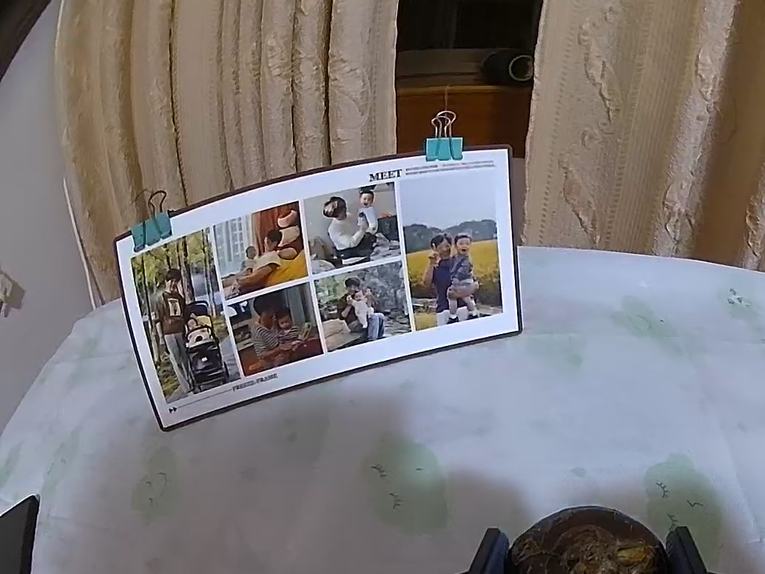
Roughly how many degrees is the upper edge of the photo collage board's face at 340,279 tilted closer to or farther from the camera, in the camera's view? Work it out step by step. Normal (right, down, forward): [0.09, 0.14, -0.99]
Result: closer by 7 degrees
